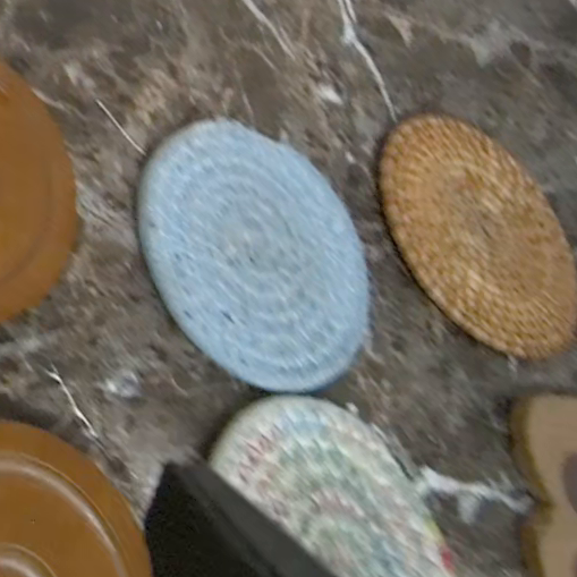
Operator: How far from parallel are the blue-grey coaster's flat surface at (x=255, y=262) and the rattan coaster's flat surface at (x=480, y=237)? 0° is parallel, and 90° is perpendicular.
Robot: 1 degree
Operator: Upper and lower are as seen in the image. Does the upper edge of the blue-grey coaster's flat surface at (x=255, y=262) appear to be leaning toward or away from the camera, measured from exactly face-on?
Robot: Away from the camera
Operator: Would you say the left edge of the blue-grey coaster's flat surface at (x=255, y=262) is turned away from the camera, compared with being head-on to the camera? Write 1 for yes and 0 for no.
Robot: 0
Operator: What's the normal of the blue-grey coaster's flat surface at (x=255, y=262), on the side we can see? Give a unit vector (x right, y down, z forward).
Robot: x=0.71, y=-0.26, z=-0.65
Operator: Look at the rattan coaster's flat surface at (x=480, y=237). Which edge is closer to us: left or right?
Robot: The left edge
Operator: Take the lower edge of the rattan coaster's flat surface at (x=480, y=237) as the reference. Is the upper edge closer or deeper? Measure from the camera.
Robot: Deeper
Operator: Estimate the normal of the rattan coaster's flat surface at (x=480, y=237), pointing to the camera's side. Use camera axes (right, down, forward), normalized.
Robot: x=0.71, y=-0.25, z=-0.66
